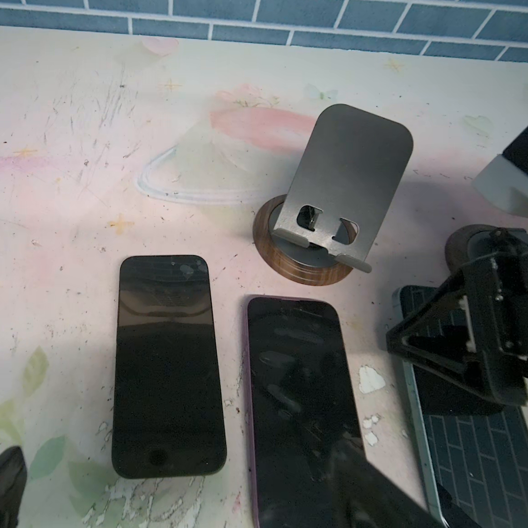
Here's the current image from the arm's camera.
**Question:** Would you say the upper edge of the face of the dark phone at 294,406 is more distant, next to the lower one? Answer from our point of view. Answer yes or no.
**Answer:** Yes.

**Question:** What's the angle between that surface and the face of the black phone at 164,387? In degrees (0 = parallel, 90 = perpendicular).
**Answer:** 4°.

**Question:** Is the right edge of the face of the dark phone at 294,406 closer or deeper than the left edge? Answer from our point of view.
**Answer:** Deeper.

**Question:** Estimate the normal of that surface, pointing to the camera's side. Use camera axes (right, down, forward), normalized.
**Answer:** (0.26, -0.52, -0.81)

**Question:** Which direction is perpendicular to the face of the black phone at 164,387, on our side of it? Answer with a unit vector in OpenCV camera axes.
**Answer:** (0.32, -0.53, -0.79)

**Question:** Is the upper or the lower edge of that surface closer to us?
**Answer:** Lower.

